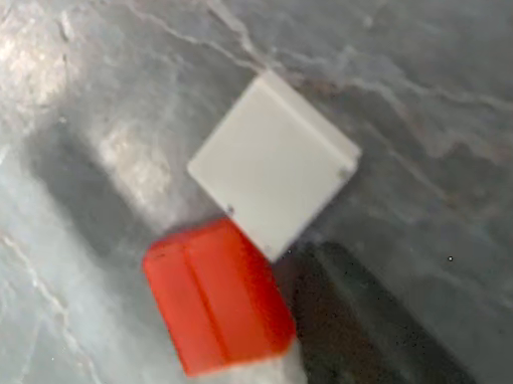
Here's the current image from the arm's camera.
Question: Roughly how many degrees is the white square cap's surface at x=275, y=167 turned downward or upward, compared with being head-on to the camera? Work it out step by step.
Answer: Normal (right, down, forward): x=-0.27, y=0.37, z=-0.89
Result: 21 degrees down

